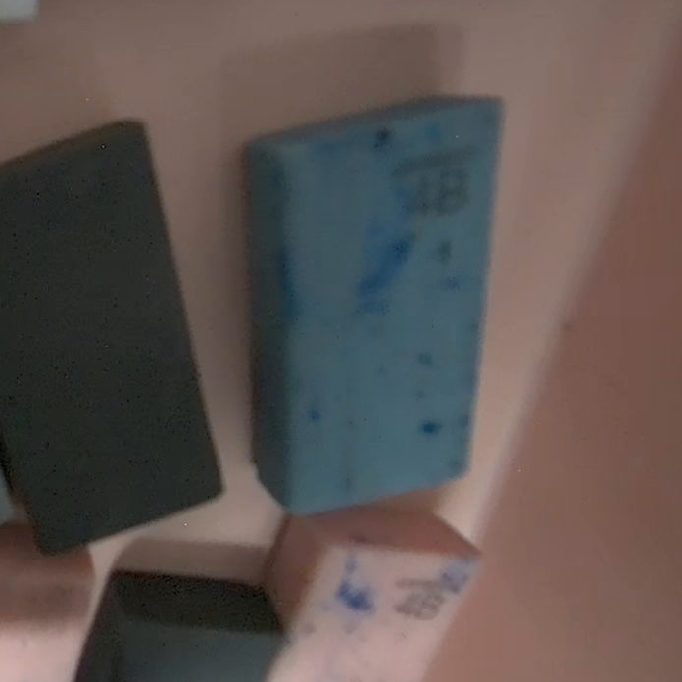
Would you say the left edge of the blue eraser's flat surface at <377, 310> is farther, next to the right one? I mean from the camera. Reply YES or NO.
NO
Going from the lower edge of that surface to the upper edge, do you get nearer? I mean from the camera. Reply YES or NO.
YES
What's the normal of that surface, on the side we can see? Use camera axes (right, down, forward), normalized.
x=0.52, y=0.38, z=-0.77
